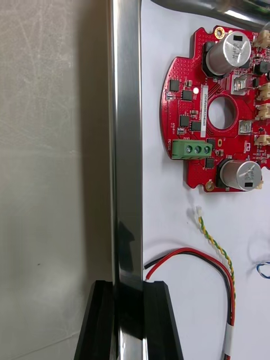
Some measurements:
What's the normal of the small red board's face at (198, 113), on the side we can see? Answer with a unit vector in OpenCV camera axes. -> (0.30, 0.13, -0.95)
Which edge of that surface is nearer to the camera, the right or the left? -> The left edge
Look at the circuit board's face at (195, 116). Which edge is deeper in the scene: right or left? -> The right edge
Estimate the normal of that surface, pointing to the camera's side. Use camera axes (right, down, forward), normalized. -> (0.30, 0.13, -0.94)
